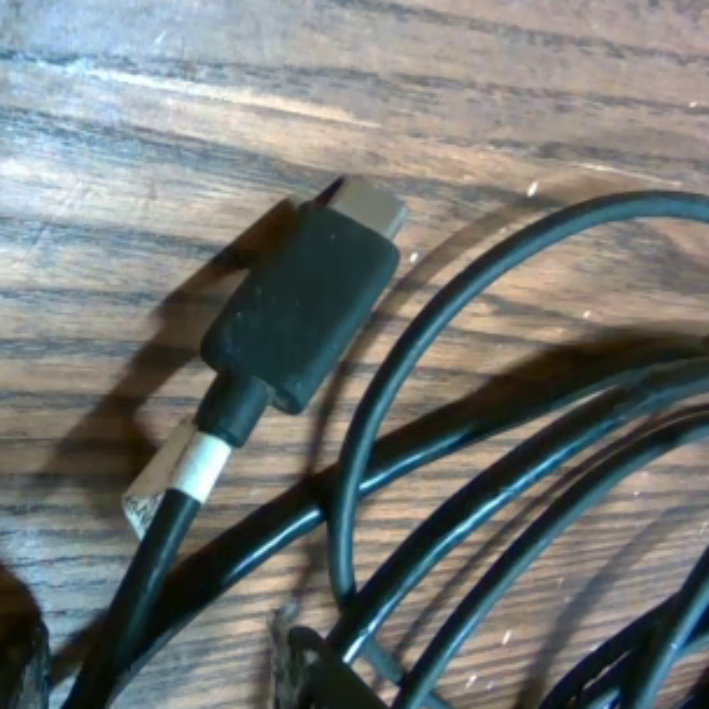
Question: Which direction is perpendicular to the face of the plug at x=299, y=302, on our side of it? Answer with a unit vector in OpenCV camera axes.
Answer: [0.26, -0.17, -0.95]

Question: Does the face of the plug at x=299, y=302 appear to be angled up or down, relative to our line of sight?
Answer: Up

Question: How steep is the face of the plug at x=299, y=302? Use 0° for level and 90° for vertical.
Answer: 40 deg

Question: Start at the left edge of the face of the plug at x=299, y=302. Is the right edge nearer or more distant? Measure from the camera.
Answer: More distant

